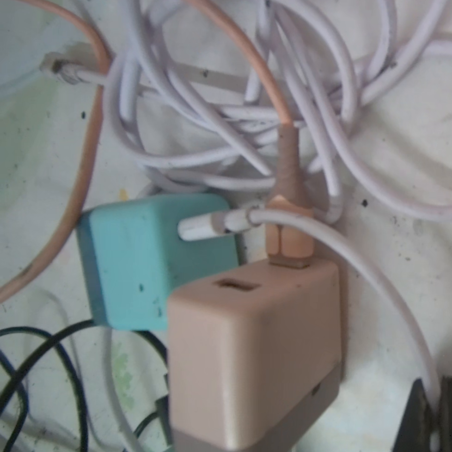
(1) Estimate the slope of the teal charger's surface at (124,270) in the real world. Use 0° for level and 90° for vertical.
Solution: 2°.
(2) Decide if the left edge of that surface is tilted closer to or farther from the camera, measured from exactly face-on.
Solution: Farther.
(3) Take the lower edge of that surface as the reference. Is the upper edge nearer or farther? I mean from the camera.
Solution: Nearer.
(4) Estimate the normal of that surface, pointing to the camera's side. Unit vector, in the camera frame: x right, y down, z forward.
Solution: x=-0.76, y=0.10, z=-0.64
